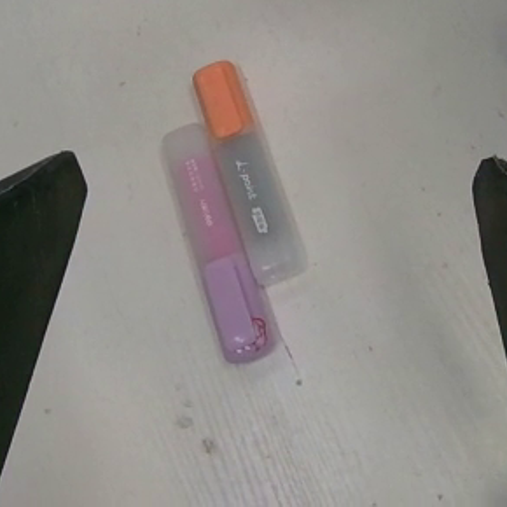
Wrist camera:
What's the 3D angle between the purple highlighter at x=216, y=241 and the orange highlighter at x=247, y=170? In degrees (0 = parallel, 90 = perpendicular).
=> 8°
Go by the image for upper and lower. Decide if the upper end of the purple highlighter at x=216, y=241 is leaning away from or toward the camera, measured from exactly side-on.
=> away from the camera
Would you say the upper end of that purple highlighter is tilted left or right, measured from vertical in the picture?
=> left
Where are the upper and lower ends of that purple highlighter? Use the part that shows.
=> x=180, y=128 and x=254, y=360
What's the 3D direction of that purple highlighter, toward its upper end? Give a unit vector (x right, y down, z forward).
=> x=-0.32, y=-0.89, z=0.33
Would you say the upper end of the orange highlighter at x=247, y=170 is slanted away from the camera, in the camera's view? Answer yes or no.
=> yes
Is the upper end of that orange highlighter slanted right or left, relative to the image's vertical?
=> left
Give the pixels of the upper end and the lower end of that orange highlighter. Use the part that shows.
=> x=209, y=64 and x=285, y=278
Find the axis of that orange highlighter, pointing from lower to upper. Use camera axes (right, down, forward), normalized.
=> x=-0.33, y=-0.92, z=0.20
